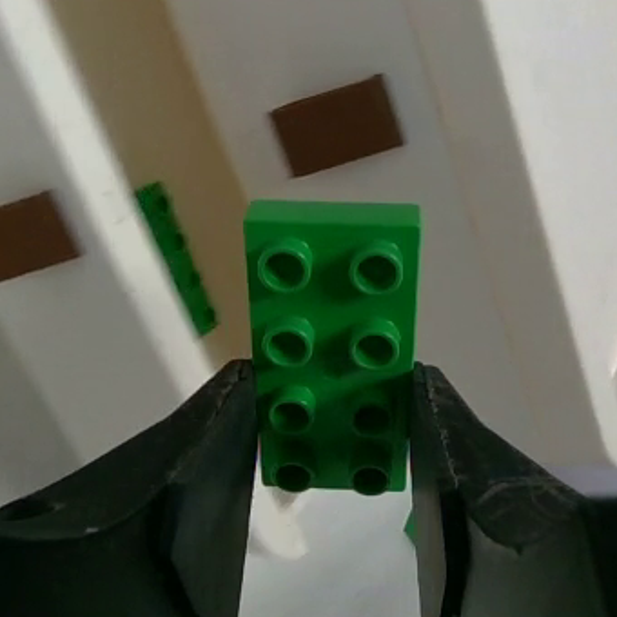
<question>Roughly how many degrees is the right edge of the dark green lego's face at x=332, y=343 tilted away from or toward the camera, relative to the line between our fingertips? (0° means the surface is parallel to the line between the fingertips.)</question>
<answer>Away from the camera by 1 degree.</answer>
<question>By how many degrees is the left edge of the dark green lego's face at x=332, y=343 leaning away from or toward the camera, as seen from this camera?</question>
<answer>Away from the camera by 1 degree.</answer>
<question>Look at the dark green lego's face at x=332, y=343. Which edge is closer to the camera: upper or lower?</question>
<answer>The upper edge.</answer>
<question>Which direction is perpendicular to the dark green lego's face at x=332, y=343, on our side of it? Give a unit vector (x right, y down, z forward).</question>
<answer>[-0.05, 0.47, -0.88]</answer>
